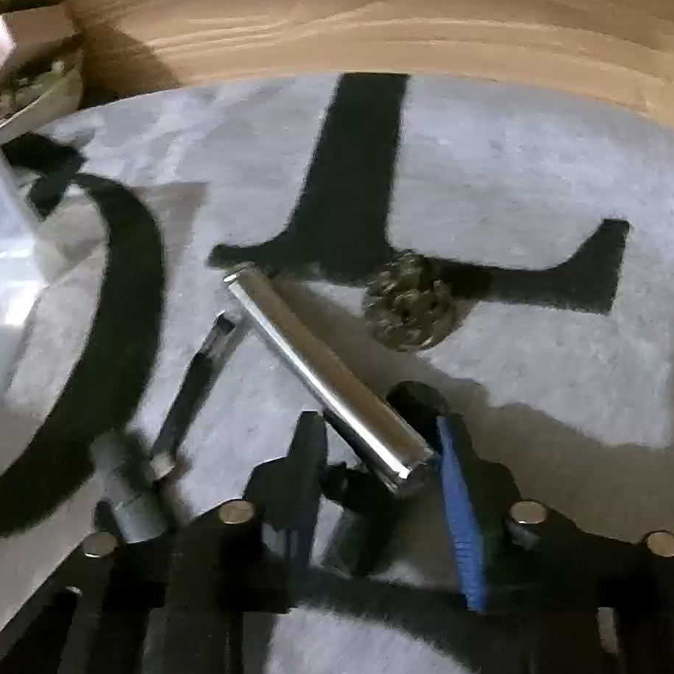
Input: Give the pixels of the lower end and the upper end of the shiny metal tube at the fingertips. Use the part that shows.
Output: column 424, row 481 and column 233, row 269
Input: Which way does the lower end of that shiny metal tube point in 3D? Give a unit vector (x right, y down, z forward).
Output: x=0.56, y=0.56, z=-0.61
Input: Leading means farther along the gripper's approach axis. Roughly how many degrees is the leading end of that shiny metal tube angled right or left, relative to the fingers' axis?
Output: 41° left
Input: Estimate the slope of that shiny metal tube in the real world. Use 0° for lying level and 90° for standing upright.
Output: 11°
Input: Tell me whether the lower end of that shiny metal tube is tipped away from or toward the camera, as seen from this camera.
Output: toward
